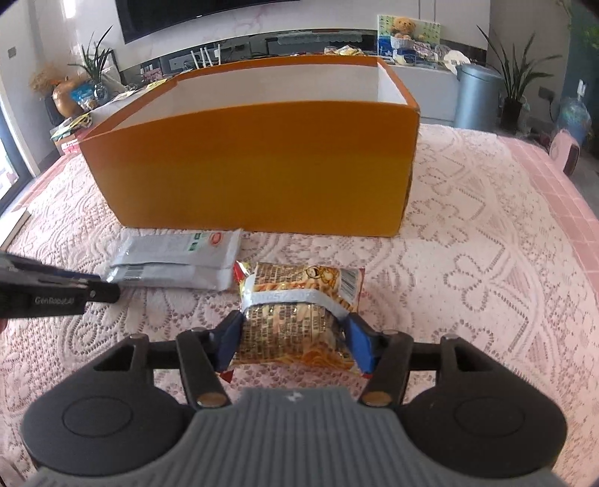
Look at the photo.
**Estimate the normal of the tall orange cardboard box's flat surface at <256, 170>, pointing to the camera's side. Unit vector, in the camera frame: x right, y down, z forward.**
[-0.14, 0.73, -0.67]

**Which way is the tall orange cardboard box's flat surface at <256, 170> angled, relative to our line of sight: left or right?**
left

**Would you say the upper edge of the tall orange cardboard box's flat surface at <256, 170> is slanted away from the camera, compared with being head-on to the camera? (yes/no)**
no

